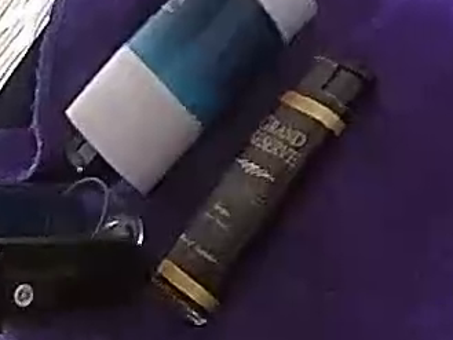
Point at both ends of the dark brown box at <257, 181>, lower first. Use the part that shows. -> <170, 308> and <351, 59>
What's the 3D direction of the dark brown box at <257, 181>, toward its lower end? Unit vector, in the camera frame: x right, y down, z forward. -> (-0.61, 0.78, -0.13)
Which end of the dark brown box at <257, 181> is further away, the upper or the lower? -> upper
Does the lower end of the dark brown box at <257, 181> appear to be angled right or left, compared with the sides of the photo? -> left
